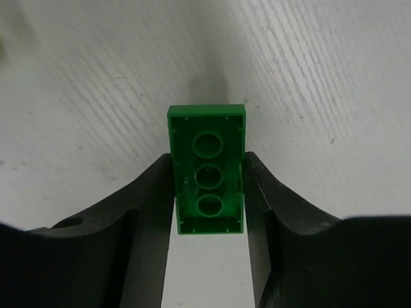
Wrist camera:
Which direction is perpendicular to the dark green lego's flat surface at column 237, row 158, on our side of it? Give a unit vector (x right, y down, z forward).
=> [-0.02, 0.48, -0.88]
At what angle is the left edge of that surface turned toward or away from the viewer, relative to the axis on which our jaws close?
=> toward by 1°
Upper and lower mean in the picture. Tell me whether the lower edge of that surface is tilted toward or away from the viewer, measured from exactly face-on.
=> away
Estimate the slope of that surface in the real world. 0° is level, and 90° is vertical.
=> 1°
